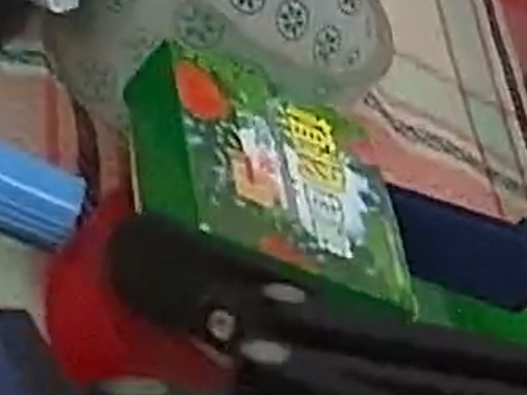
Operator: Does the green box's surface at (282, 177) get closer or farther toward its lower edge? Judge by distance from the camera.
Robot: Closer.
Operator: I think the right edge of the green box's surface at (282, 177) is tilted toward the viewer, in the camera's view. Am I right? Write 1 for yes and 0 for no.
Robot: 0
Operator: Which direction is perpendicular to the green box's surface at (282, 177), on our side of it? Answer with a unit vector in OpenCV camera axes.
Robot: (0.54, -0.61, -0.58)
